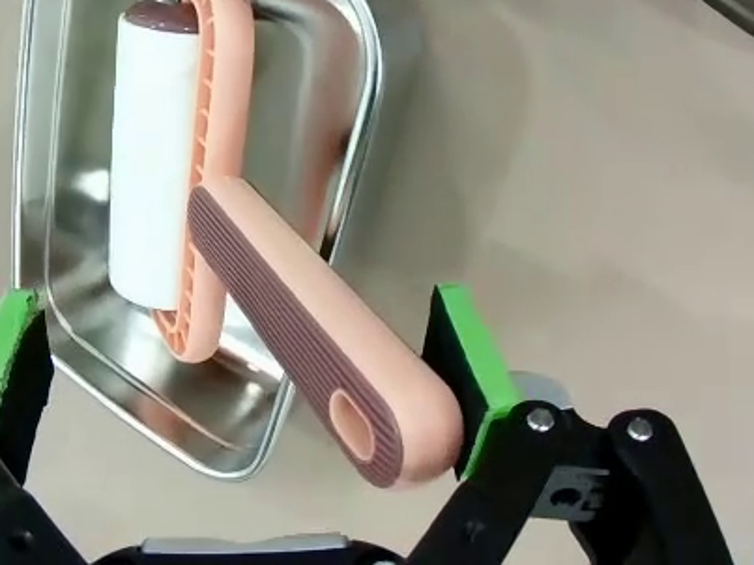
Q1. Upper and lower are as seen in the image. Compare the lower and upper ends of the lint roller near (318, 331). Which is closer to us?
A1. lower

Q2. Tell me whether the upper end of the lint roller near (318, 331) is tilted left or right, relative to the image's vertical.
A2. left

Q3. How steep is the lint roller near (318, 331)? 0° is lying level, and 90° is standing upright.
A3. 33 degrees

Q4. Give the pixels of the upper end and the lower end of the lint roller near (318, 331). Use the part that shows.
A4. (202, 182) and (436, 479)

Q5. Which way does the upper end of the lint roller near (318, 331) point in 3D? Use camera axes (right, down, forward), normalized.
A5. (-0.53, -0.54, 0.66)

